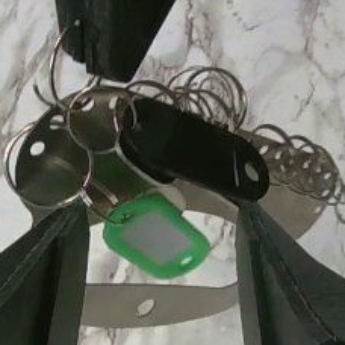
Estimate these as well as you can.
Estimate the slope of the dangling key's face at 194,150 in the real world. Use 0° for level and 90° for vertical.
64°
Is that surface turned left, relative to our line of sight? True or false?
False
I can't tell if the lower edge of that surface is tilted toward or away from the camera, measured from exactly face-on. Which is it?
Toward
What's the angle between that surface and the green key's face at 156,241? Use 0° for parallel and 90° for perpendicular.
73°
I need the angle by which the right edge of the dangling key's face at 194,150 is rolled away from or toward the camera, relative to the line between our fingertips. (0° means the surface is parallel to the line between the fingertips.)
Away by 35°
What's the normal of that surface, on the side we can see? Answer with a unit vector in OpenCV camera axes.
[0.55, -0.41, -0.73]
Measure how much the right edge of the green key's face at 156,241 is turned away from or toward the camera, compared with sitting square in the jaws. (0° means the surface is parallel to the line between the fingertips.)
Away by 11°
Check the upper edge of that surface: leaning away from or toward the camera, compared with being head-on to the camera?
Toward
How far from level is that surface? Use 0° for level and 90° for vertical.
83°
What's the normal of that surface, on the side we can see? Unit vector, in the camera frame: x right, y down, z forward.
[0.18, 0.72, -0.67]
